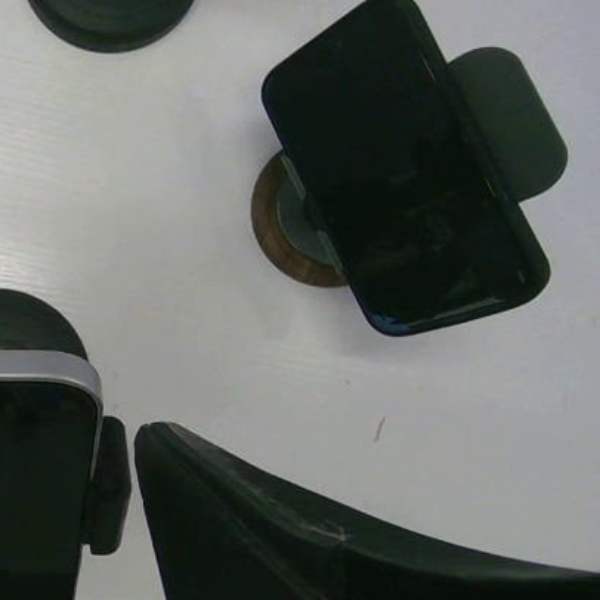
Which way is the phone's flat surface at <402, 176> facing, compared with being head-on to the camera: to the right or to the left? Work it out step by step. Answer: Normal (right, down, forward): (-0.46, 0.27, -0.84)
Result: Left
